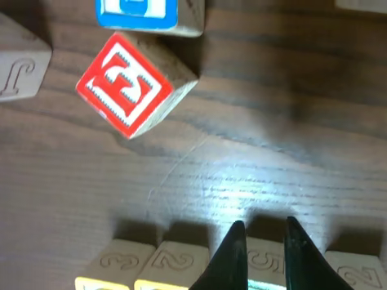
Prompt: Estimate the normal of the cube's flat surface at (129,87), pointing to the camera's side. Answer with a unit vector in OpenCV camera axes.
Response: (-0.33, 0.30, -0.90)

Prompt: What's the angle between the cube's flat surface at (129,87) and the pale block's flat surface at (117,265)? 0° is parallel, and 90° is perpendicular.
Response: 88°

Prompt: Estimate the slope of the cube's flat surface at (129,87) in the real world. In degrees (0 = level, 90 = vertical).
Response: 1°

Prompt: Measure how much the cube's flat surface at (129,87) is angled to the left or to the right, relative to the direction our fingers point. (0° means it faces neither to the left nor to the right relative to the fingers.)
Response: 6° left

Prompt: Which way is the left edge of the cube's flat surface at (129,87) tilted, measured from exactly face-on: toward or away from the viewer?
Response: away

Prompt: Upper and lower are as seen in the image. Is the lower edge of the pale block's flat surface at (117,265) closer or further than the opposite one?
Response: closer

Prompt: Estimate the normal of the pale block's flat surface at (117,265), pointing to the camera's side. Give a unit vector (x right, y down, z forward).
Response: (0.00, -0.94, -0.34)

